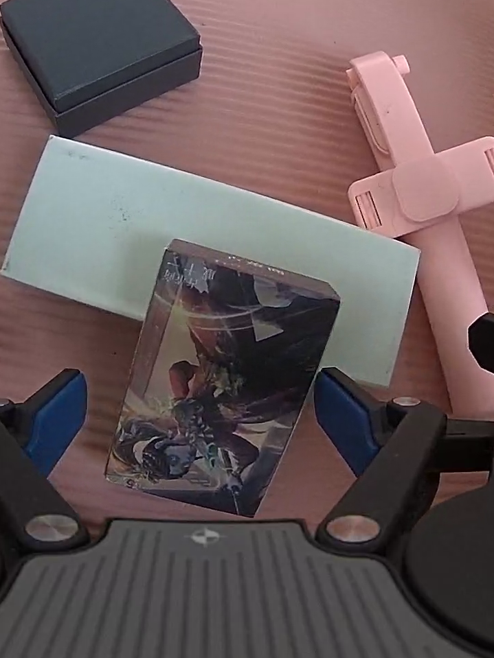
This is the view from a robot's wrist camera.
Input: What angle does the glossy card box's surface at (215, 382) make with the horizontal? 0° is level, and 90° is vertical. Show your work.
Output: Normal (right, down, forward): x=0.05, y=0.09, z=-0.99
Up: x=0.18, y=-0.16, z=-0.97
Result: 16°
